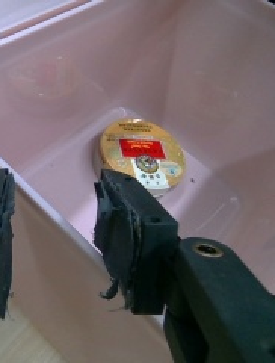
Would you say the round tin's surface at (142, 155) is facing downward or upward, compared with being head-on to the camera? Up
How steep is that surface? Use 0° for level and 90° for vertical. 1 deg
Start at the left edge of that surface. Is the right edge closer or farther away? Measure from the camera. Farther away
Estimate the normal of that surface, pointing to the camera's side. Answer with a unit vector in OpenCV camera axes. [0.38, -0.53, -0.76]
